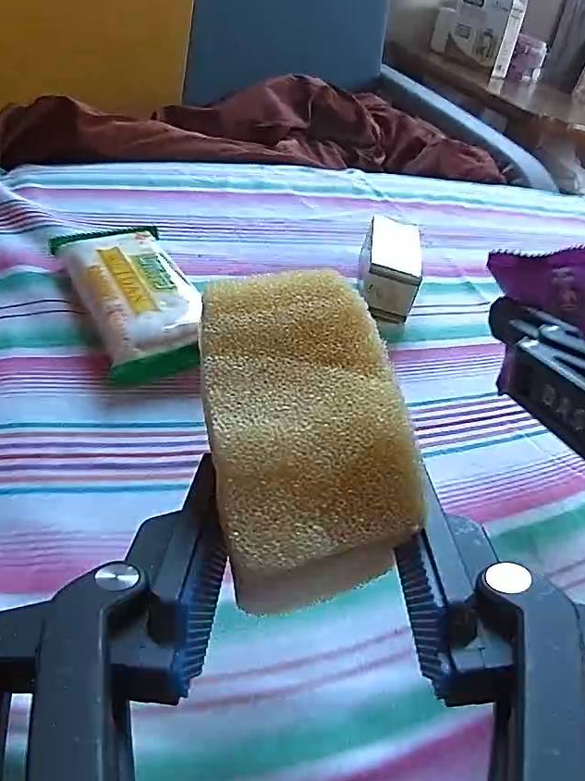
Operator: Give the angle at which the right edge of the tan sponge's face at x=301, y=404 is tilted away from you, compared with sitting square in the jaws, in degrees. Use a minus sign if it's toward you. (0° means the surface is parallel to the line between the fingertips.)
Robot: 6
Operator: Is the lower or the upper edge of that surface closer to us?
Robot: the lower edge
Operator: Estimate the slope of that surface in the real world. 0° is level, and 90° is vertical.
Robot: 15°
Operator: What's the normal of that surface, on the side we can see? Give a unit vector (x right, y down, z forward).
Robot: x=0.10, y=-0.56, z=-0.82
